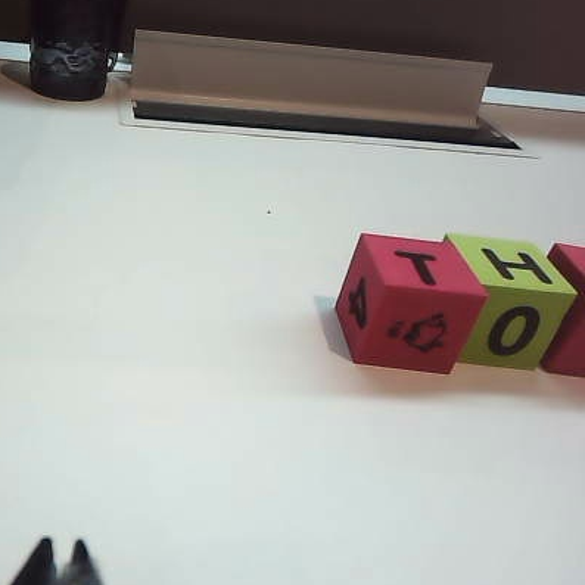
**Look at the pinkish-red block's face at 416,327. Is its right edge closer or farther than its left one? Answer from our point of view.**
Farther

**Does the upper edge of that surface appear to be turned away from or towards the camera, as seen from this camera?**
Towards the camera

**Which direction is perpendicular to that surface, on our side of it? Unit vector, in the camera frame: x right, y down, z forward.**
[0.13, 0.55, -0.82]

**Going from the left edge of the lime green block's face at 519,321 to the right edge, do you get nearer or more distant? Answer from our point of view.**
More distant

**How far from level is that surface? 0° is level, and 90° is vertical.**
90 deg

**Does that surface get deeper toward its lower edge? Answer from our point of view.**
Yep

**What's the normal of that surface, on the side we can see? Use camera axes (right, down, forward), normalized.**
[0.16, 0.56, -0.81]

